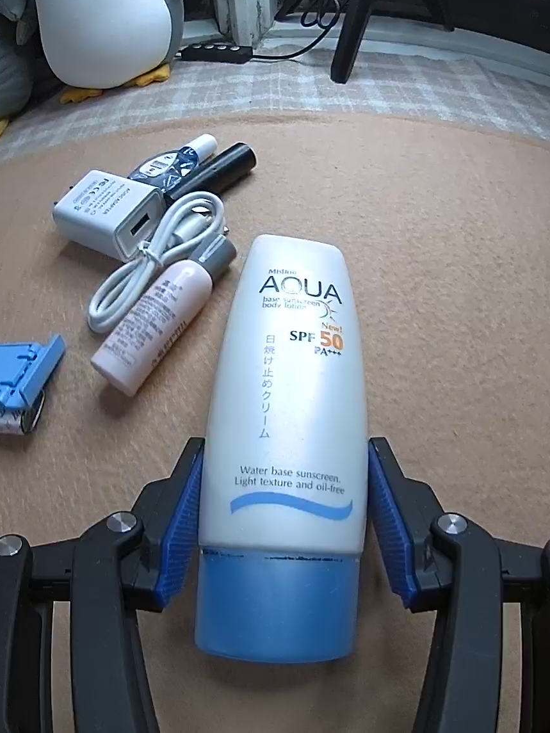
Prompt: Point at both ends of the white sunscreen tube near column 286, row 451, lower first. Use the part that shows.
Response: column 280, row 662 and column 291, row 236

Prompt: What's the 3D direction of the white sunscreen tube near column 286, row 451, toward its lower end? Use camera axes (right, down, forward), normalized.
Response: [-0.04, 0.88, -0.47]

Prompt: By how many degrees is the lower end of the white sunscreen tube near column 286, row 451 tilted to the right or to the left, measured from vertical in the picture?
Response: Left by 1 degree

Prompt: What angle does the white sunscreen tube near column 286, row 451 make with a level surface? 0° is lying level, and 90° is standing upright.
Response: 3 degrees

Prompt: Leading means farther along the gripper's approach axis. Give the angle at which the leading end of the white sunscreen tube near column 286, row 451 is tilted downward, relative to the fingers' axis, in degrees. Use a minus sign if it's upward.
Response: -44

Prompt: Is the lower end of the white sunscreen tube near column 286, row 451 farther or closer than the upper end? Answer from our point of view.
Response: Closer

